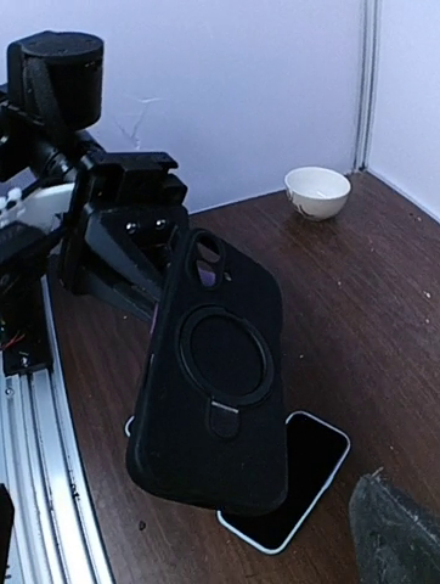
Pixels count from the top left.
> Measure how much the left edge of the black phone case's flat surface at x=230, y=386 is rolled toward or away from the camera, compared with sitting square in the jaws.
29° toward
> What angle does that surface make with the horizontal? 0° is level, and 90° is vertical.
35°
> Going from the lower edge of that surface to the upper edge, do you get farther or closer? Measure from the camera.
farther
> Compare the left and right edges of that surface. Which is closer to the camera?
left
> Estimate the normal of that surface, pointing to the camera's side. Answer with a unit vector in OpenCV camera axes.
[0.54, -0.54, -0.65]
